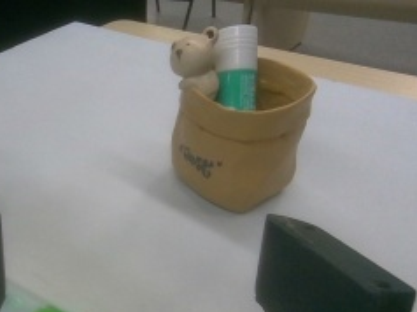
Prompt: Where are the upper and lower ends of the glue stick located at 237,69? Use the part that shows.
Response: 236,25 and 238,111

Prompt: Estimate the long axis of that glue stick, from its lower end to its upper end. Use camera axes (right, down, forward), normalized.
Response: (-0.05, -1.00, -0.03)

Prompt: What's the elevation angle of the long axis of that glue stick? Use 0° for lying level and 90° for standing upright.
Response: 55 deg

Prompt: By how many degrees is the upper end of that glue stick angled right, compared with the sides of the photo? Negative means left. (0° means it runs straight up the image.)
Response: -2

